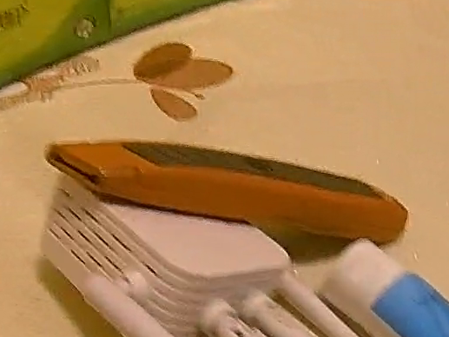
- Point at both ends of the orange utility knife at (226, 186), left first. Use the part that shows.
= (44, 163) and (406, 223)
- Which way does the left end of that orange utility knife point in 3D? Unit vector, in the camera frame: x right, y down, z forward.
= (-0.90, -0.19, -0.39)
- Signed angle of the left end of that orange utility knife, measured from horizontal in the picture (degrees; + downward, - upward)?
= -9
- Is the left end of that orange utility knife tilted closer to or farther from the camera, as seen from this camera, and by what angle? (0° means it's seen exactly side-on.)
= Closer by 26°
